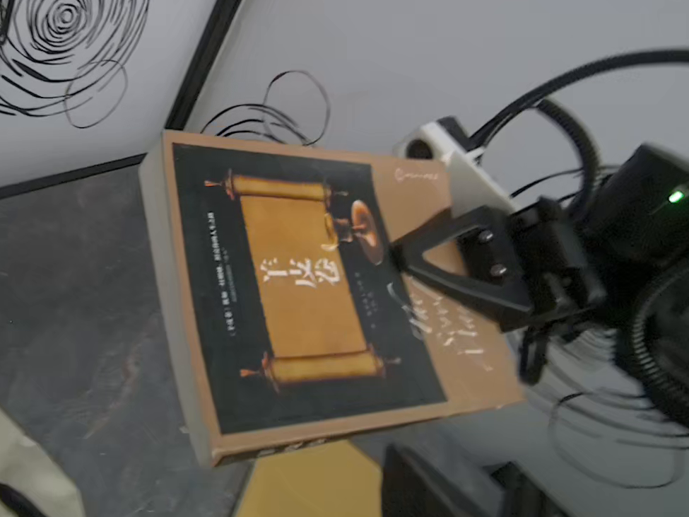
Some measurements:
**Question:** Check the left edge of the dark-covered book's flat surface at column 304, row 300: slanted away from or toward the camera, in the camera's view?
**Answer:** Toward.

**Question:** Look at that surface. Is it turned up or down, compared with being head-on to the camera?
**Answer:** Up.

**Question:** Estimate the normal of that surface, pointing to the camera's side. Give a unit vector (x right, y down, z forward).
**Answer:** (0.63, -0.37, -0.69)

